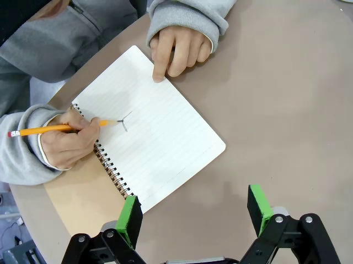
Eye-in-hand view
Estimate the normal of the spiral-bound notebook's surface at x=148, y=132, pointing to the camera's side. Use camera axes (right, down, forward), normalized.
[-0.20, -0.17, -0.97]
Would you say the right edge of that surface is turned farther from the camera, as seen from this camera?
No
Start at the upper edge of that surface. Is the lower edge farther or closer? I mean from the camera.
Closer
